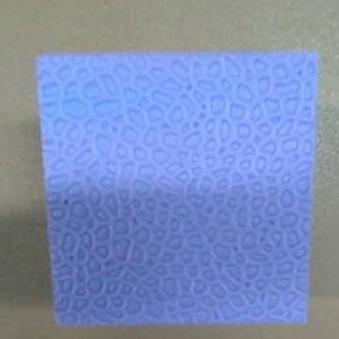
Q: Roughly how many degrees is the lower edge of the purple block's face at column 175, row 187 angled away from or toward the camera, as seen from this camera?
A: 1 degree away from the camera
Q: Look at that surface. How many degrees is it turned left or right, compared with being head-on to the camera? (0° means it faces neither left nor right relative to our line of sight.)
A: 2 degrees left
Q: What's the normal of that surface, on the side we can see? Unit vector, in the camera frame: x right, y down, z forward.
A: x=-0.05, y=-0.01, z=-1.00
